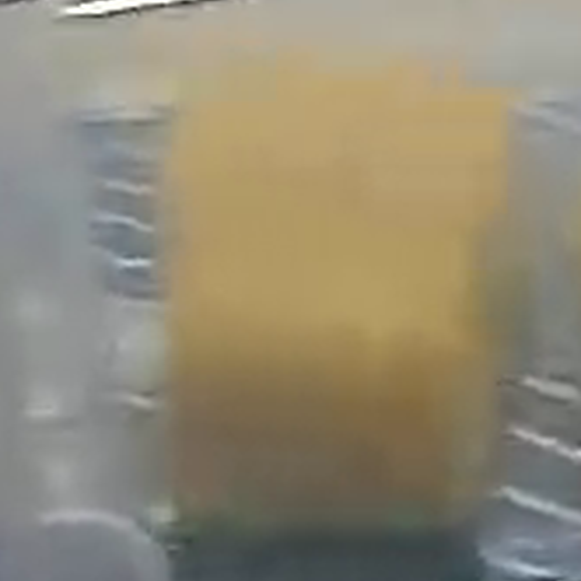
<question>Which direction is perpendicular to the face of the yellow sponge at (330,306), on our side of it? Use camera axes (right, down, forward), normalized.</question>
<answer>[0.18, 0.51, -0.84]</answer>
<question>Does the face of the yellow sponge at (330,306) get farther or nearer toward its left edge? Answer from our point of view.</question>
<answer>Nearer</answer>
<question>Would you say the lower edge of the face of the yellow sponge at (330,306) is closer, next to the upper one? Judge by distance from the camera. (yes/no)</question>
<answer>No</answer>
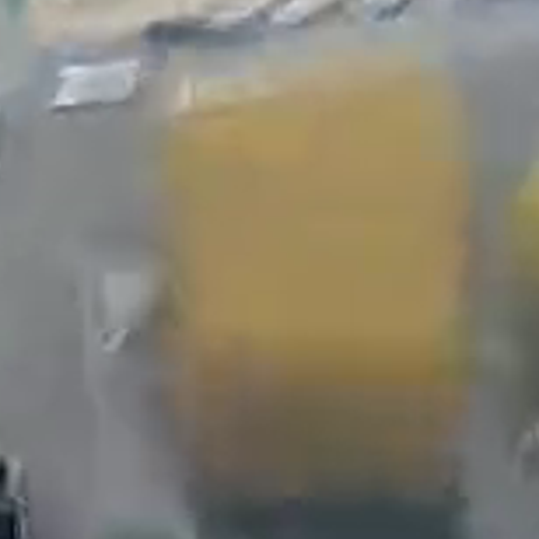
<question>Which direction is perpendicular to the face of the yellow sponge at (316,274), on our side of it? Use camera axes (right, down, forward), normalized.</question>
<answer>[0.30, 0.58, -0.76]</answer>
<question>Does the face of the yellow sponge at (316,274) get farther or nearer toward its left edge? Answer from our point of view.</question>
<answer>Nearer</answer>
